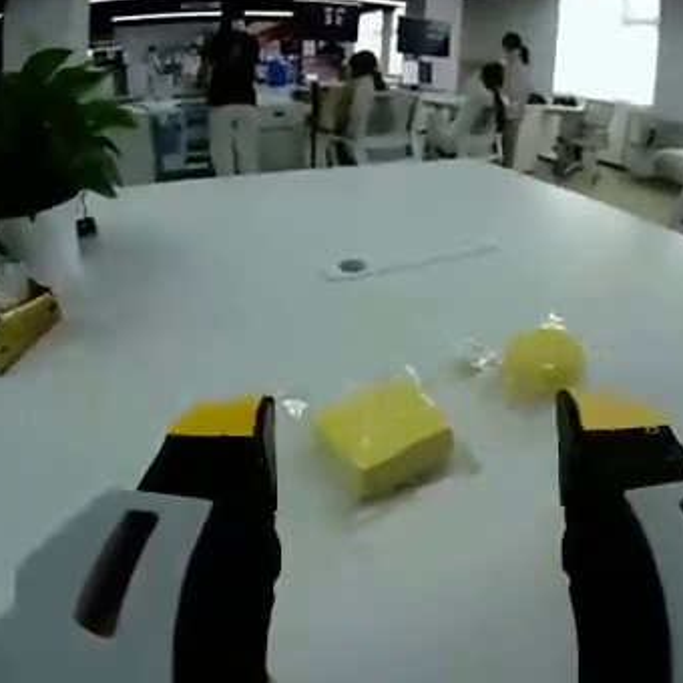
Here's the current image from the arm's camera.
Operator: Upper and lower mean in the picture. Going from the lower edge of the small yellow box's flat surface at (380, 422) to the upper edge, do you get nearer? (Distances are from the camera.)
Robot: nope
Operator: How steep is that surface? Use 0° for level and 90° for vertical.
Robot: 1°
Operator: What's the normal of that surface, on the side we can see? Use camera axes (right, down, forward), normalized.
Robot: (-0.02, -0.80, -0.61)
